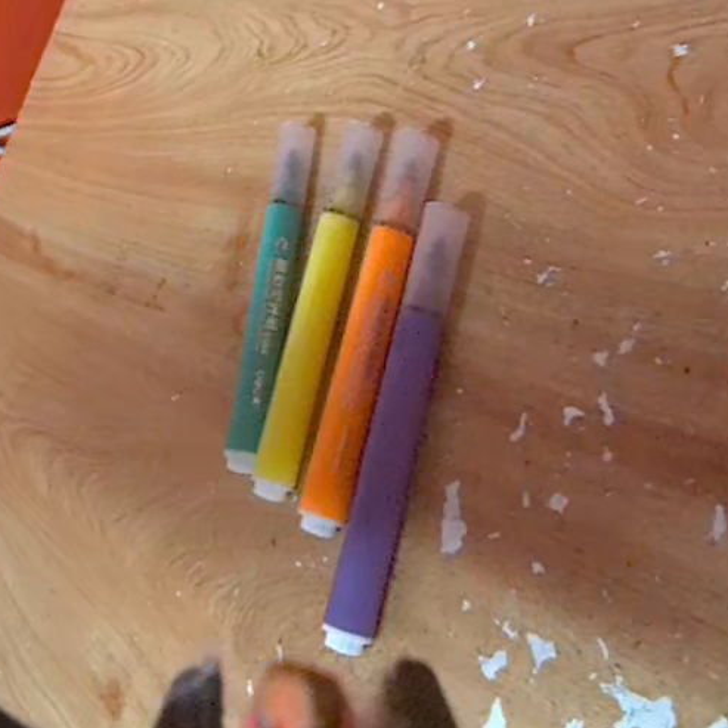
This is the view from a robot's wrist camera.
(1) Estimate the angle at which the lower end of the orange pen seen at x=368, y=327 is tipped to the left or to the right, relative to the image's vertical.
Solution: Left by 14 deg
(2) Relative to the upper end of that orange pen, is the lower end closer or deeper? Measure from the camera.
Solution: Closer
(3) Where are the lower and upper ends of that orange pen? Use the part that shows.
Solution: x=318, y=536 and x=416, y=130
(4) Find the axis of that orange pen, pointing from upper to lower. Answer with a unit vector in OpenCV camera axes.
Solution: [-0.26, 0.96, -0.13]
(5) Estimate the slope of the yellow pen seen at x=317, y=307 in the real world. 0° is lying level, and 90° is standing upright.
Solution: 1 deg
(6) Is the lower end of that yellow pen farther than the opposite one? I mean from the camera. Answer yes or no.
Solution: No
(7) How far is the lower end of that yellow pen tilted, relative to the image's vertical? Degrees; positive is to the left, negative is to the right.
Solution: 14
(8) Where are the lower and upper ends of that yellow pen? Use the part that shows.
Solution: x=267, y=501 and x=364, y=123
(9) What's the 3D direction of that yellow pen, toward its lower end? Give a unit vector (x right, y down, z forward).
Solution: [-0.25, 0.96, -0.14]
